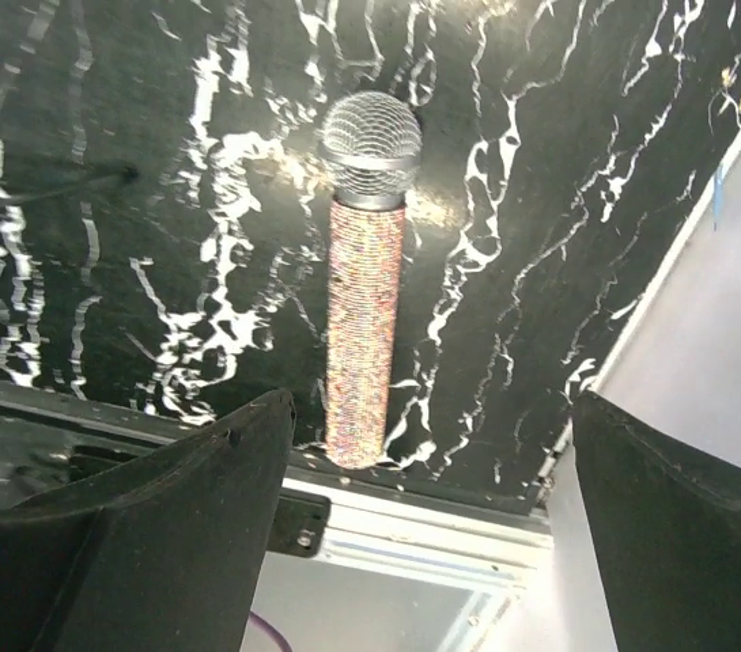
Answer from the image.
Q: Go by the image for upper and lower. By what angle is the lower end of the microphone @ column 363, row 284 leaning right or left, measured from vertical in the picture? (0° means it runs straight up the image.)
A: 4° left
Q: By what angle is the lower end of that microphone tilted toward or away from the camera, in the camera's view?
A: 36° away
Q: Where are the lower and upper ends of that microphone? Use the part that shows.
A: column 350, row 469 and column 378, row 91
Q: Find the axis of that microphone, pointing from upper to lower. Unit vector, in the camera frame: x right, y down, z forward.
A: x=-0.07, y=0.81, z=0.59
